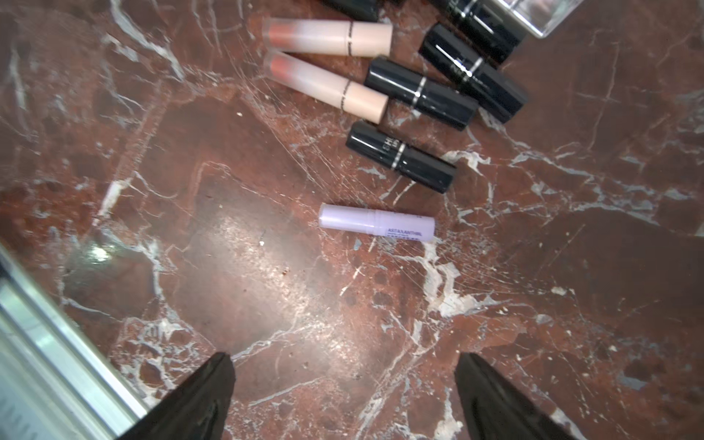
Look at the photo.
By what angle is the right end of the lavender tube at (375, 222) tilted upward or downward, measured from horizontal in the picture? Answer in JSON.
{"direction": "down", "degrees": 8}
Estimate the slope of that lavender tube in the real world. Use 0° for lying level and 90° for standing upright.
3°
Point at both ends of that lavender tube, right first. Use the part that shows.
(434, 231) and (318, 214)
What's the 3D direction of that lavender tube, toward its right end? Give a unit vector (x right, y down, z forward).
[0.98, 0.13, -0.14]
